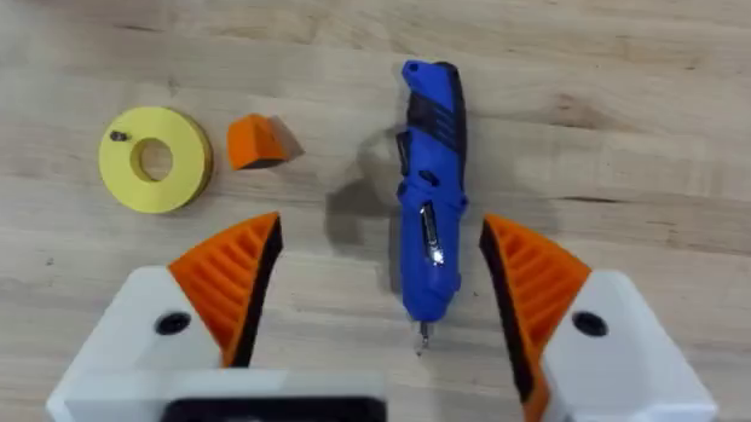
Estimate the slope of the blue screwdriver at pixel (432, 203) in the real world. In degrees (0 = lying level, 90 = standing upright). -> 2°
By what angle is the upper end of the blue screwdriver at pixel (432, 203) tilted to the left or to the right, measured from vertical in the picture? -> 2° to the right
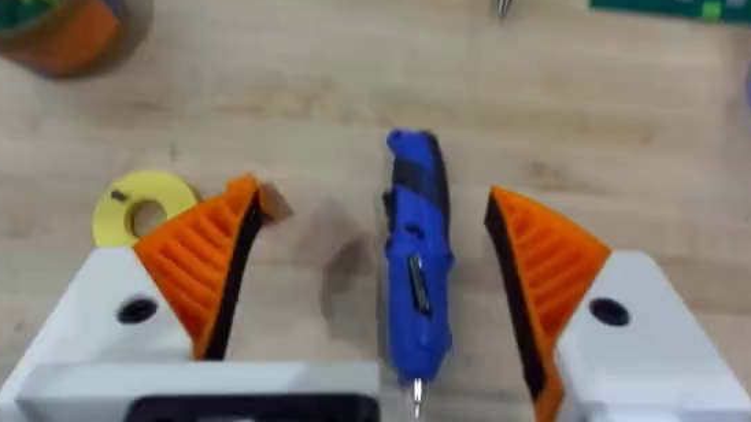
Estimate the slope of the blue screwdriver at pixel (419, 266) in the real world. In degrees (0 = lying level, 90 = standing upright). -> 1°
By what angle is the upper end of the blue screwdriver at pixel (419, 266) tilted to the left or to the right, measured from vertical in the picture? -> 2° to the right
